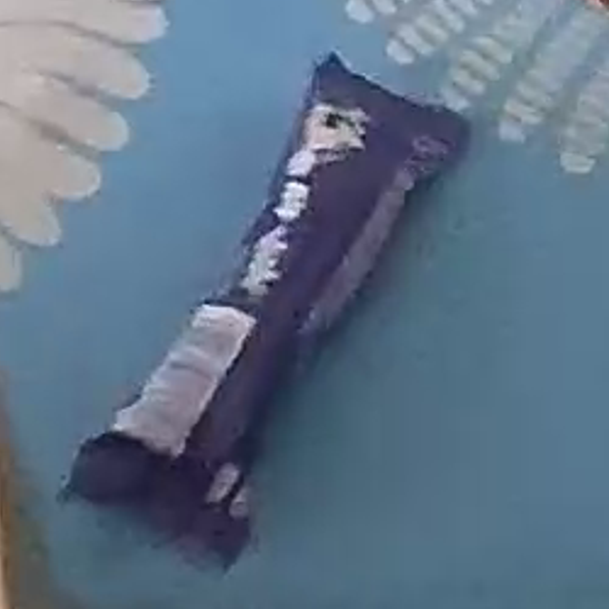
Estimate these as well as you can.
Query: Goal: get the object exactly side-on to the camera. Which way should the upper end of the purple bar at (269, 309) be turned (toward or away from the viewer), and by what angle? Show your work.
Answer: Ends: upper (412, 84); lower (135, 539)
Axis, lower to upper (right, down, forward): (0.46, -0.75, 0.47)
Result: turn it toward the viewer by 28 deg
